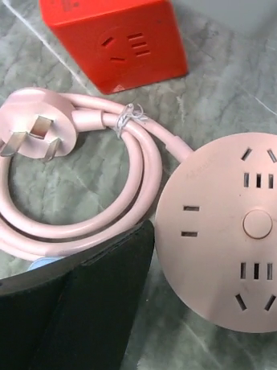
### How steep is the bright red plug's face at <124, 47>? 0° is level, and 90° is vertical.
89 degrees

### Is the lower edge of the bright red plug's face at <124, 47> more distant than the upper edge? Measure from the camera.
Yes

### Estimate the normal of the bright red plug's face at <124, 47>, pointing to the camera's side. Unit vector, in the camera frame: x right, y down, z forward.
x=0.21, y=0.91, z=-0.35

